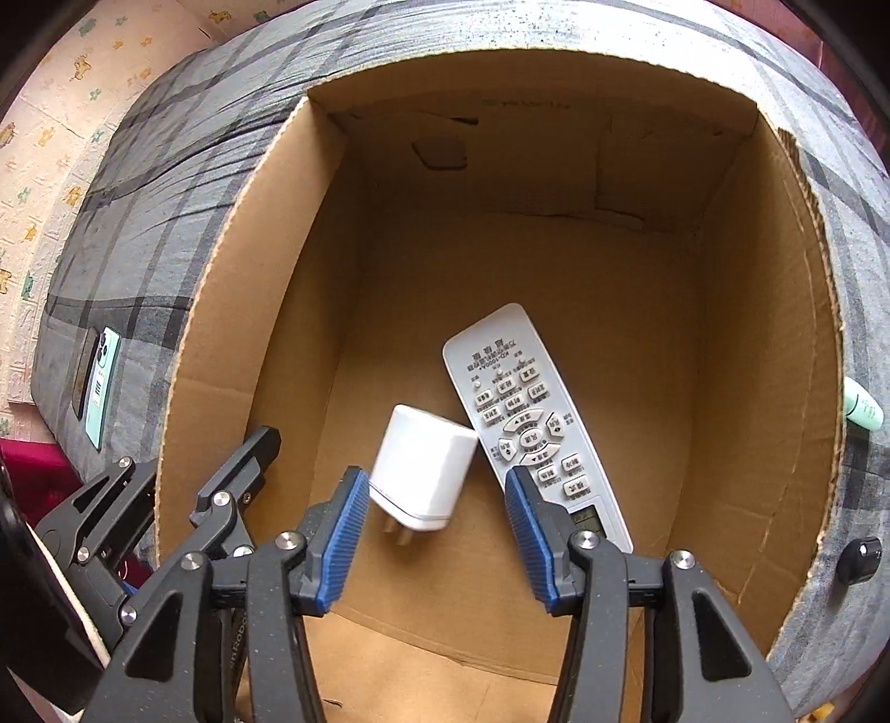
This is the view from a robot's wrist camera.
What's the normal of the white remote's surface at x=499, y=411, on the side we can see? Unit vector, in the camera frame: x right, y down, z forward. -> x=-0.26, y=-0.16, z=-0.95
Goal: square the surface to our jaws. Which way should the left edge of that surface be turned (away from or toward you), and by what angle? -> Turn it 16° toward me.
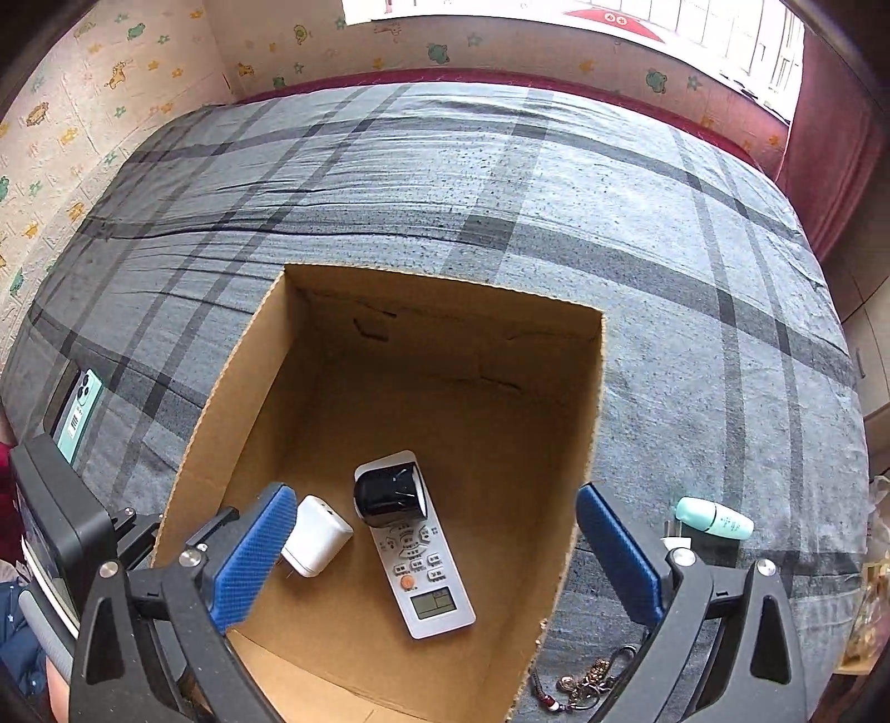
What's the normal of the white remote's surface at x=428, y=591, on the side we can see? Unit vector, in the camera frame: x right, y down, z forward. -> x=-0.05, y=-0.39, z=-0.92
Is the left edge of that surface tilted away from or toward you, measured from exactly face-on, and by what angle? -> 6° away from me.
